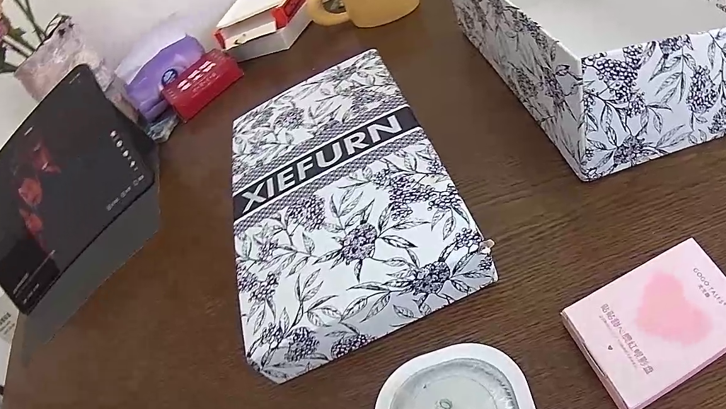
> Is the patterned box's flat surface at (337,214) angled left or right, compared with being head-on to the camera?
Left.
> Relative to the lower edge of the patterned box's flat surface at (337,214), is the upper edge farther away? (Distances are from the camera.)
Yes.
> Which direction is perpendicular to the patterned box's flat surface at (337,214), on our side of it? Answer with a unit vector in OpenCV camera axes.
(-0.38, -0.63, -0.67)
